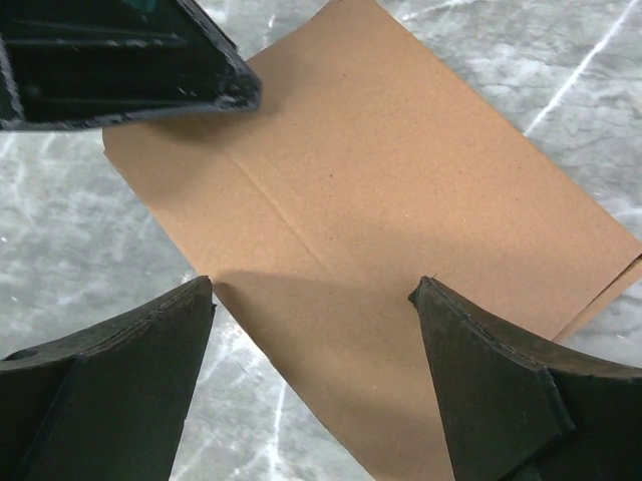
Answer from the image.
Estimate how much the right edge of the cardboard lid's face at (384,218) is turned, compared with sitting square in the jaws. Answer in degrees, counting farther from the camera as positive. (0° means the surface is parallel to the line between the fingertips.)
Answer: 1
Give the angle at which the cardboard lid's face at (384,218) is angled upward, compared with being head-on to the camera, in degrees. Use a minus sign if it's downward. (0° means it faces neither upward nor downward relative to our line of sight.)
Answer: 16
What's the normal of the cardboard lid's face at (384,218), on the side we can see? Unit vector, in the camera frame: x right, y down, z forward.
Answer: x=-0.01, y=-0.23, z=-0.97
